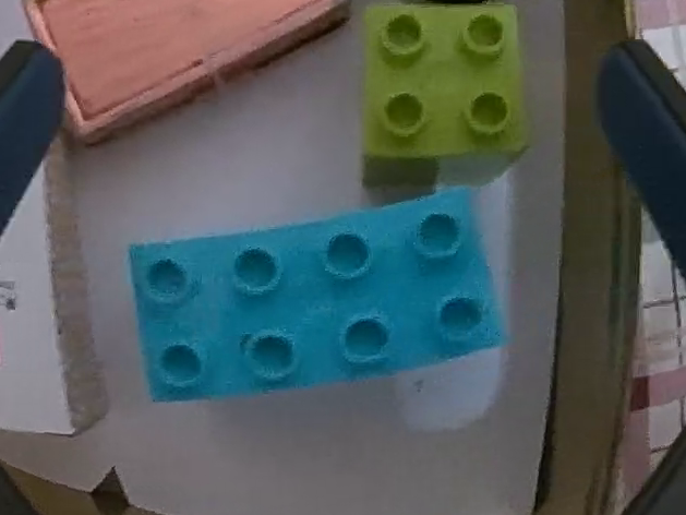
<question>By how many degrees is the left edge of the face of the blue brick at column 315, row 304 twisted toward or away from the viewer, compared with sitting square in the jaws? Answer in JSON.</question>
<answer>{"direction": "away", "degrees": 3}</answer>
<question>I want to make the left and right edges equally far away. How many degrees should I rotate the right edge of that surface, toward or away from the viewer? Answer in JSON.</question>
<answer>{"turn": "away", "degrees": 3}</answer>
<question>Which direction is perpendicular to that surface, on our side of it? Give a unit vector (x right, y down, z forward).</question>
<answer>[-0.01, -0.01, -1.00]</answer>
